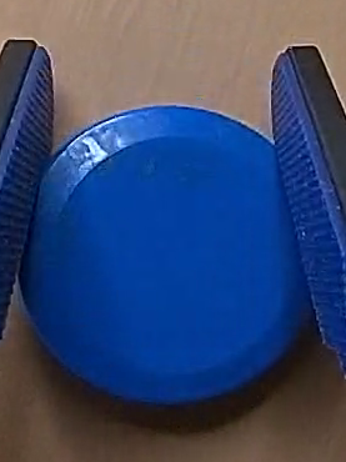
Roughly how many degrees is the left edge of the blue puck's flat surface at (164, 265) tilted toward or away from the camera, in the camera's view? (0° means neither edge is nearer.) toward the camera by 8 degrees
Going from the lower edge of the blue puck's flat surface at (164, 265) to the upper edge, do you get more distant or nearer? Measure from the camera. nearer
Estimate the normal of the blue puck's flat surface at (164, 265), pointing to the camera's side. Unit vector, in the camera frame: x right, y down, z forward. x=0.15, y=0.16, z=-0.98
